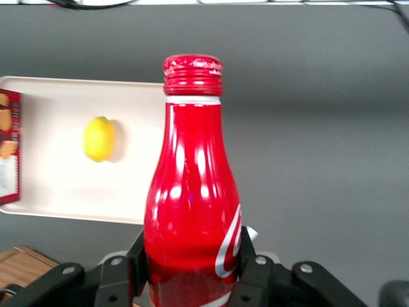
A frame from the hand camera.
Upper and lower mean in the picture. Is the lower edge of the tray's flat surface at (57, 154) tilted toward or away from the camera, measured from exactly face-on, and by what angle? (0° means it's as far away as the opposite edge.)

3° away

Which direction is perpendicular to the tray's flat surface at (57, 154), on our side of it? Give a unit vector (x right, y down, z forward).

x=-0.05, y=0.03, z=-1.00

